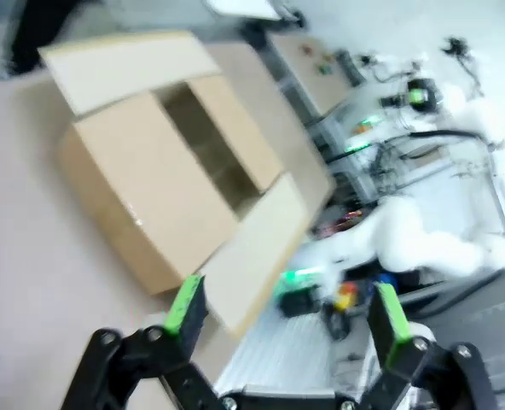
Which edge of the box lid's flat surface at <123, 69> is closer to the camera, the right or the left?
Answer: The left edge.
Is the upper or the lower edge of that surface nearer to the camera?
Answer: The lower edge.
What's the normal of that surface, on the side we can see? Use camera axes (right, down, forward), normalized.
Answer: [0.69, -0.37, -0.62]
